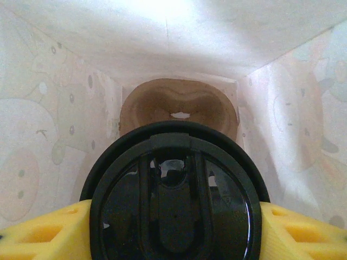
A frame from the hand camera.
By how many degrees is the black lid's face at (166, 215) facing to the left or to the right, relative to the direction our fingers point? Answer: 4° right.
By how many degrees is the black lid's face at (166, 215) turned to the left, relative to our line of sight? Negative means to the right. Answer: -1
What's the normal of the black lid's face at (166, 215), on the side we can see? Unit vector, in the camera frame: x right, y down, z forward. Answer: x=0.04, y=-0.33, z=-0.94
